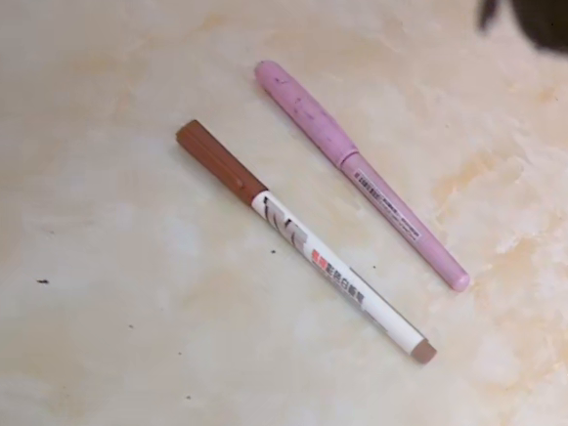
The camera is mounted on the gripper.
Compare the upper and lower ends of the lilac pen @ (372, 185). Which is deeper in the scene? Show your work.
Ends: upper (260, 62); lower (466, 287)
Axis, lower to upper (right, down, forward): x=-0.60, y=-0.70, z=0.38
Result: Upper.
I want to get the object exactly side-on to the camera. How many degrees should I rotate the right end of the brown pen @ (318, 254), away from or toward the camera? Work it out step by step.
Ends: right (431, 359); left (182, 127)
Axis, left to right (right, down, forward): x=0.66, y=0.66, z=-0.37
Result: Turn it 19° away from the camera.
